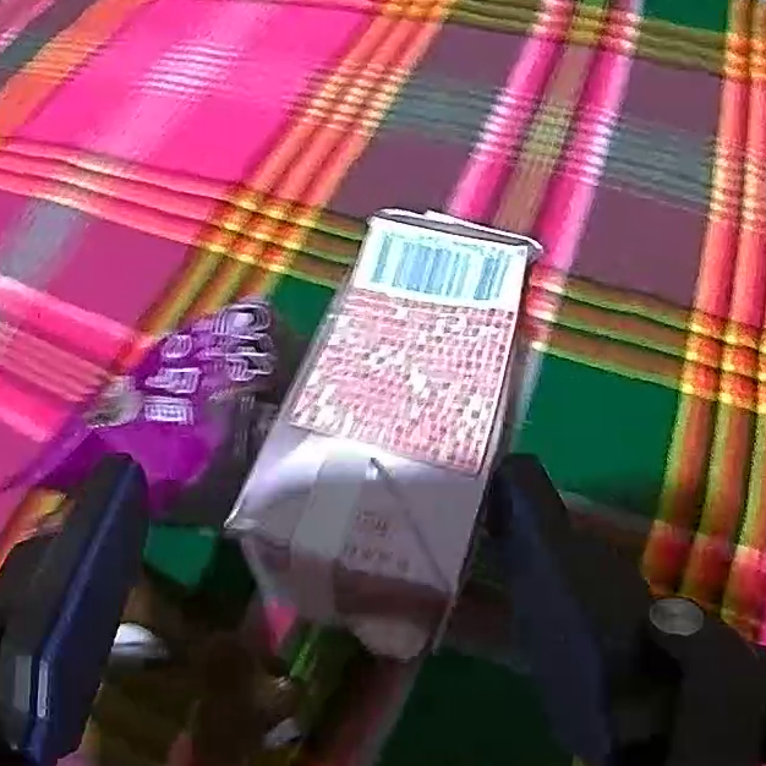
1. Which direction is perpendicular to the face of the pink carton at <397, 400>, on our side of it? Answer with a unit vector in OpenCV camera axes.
x=-0.04, y=-0.51, z=-0.86
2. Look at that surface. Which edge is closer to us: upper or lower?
Lower
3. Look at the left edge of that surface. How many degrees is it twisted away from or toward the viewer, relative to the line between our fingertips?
7 deg away
